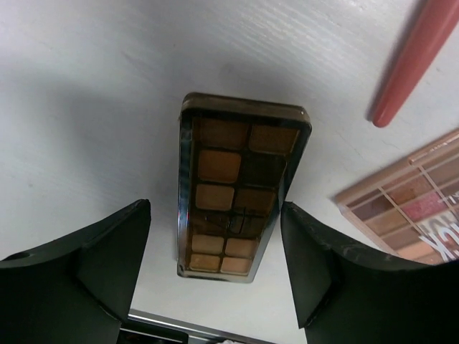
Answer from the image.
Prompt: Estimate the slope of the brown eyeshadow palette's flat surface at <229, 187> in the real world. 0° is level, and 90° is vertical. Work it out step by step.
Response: Normal (right, down, forward): (-0.03, 0.67, -0.74)
Up: (-0.03, 0.66, -0.75)
Result: 1°

